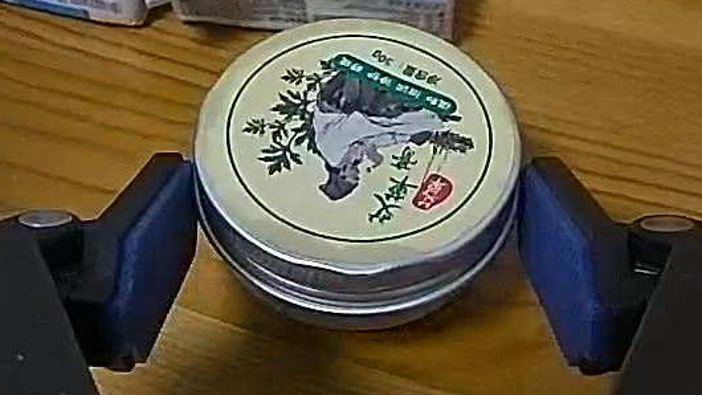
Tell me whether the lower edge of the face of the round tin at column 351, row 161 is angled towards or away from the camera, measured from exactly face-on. towards
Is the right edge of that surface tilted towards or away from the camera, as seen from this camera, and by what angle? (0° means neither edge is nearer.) 0 degrees
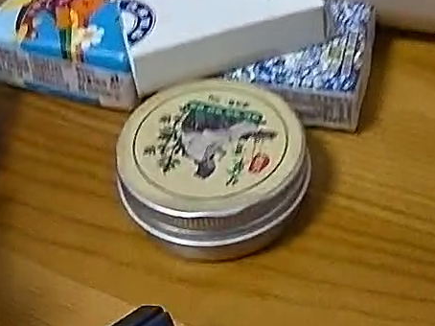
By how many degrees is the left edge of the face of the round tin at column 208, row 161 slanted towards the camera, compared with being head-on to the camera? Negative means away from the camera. -8
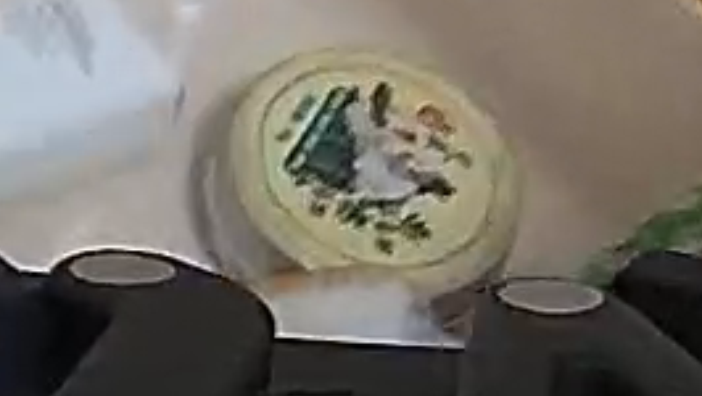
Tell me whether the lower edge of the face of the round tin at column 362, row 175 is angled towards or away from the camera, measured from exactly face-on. towards
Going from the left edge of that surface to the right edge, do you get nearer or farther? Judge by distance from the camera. farther
